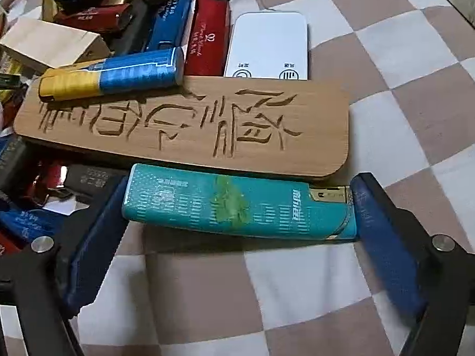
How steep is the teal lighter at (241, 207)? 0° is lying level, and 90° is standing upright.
16 deg
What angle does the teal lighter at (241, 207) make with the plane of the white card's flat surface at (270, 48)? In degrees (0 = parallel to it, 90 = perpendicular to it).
13 deg
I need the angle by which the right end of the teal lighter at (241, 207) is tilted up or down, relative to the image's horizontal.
7 deg down
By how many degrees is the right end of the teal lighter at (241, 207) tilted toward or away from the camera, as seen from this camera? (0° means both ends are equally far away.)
1 deg away
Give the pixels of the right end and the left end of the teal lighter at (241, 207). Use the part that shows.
(358, 216) and (125, 187)
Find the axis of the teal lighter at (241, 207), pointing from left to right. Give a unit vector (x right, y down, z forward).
x=0.99, y=0.13, z=-0.01
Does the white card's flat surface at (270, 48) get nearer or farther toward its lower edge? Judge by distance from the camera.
nearer
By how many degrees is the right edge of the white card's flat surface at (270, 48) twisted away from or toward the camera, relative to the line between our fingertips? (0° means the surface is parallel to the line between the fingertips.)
10 deg toward
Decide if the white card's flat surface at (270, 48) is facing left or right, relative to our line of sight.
left
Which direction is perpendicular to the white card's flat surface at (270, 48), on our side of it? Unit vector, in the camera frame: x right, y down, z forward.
x=-0.18, y=-0.34, z=-0.92
